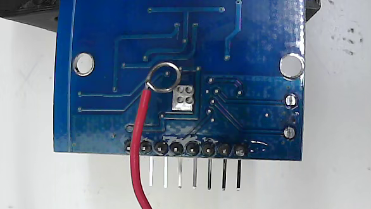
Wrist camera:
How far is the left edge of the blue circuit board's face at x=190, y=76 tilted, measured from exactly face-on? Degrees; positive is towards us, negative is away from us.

-4

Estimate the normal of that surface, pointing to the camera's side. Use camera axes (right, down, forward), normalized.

(-0.09, 0.02, -1.00)

